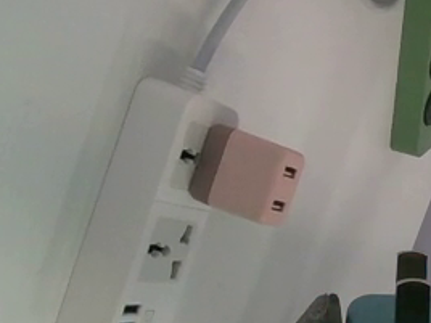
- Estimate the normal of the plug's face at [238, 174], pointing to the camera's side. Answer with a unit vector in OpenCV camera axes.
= (-0.51, -0.17, -0.85)
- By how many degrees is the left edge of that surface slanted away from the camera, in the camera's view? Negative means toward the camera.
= 29
